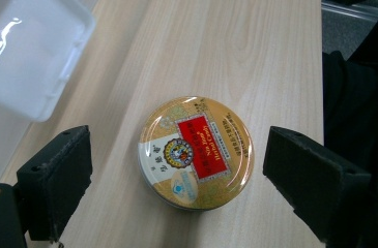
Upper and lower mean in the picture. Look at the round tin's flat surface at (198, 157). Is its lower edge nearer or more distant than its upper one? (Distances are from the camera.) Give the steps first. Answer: Normal (right, down, forward): (0.17, -0.37, -0.91)
Result: nearer
